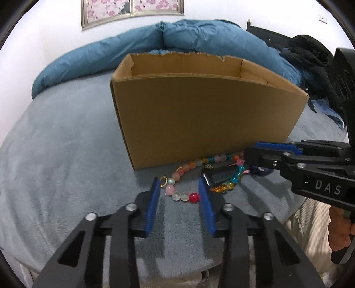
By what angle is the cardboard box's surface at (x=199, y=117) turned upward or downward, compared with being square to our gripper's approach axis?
down by 35°
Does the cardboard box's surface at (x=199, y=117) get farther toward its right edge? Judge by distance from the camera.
yep
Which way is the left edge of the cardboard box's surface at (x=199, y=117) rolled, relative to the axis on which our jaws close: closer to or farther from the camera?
closer
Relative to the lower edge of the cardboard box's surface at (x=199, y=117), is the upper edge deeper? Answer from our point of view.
nope
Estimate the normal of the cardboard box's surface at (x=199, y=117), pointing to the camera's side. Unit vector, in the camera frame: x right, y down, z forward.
x=0.22, y=0.74, z=-0.64
